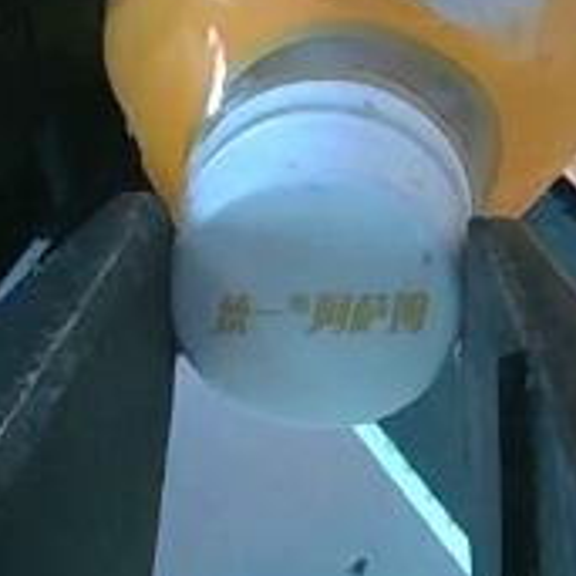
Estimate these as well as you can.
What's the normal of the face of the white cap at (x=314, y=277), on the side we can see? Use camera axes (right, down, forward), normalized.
[-0.06, 0.41, -0.91]
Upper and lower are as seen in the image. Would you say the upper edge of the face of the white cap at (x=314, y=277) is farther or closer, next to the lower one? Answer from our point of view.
Closer
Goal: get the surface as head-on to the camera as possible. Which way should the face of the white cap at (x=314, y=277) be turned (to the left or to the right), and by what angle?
Turn it to the right by 3°
